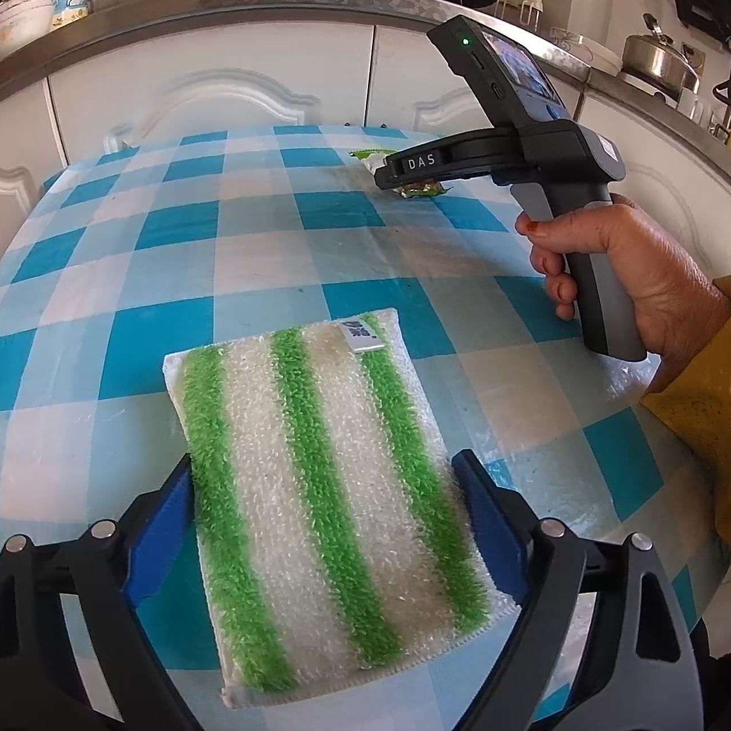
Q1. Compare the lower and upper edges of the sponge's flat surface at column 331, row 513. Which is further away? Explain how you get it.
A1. Normal (right, down, forward): [0.18, -0.54, -0.83]
Result: upper

